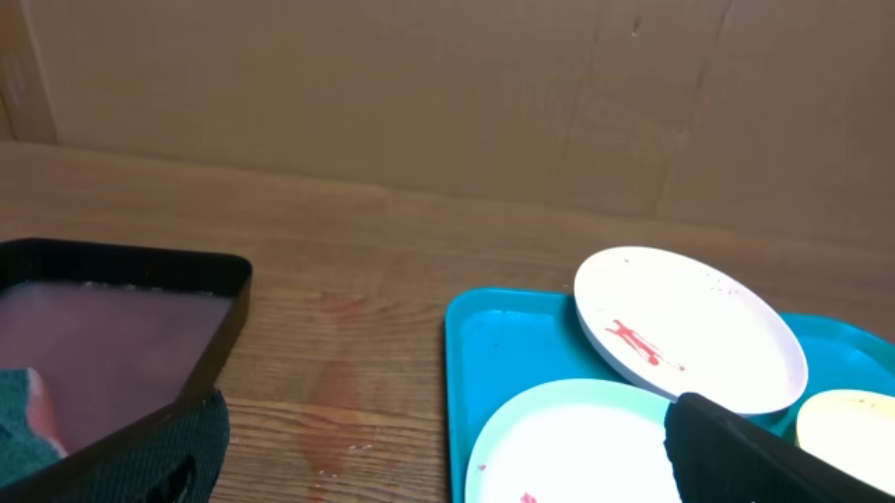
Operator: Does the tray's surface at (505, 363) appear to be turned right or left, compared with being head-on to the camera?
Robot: right
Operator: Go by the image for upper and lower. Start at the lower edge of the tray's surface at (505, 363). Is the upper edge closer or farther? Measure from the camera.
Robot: farther
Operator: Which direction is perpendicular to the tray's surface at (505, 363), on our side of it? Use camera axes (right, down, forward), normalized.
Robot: [0.12, -0.85, -0.52]
